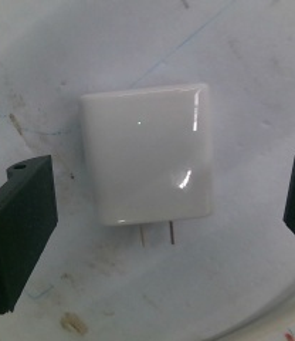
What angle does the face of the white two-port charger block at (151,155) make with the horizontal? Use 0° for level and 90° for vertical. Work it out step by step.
Normal (right, down, forward): [-0.01, 0.20, -0.98]
Up: [0.00, 0.24, -0.97]
Result: 3 degrees.

